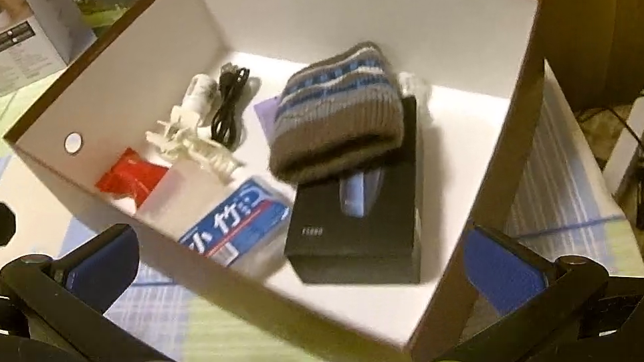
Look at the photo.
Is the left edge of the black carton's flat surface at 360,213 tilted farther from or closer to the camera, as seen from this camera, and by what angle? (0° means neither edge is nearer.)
farther from the camera by 13 deg
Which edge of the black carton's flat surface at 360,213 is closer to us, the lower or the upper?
the lower edge
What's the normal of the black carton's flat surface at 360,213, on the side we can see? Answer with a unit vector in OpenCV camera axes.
x=-0.25, y=-0.58, z=-0.78
